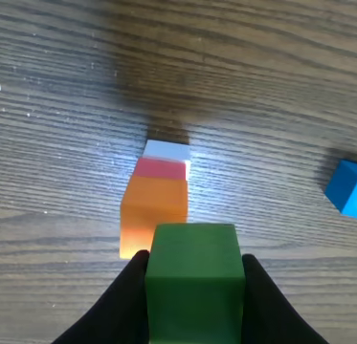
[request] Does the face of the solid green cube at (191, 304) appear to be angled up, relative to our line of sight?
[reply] no
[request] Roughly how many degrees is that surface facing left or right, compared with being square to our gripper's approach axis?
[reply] 5° right
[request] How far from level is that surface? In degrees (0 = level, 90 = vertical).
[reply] 8°
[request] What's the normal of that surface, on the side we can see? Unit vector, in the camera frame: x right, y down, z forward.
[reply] x=-0.04, y=0.26, z=-0.97
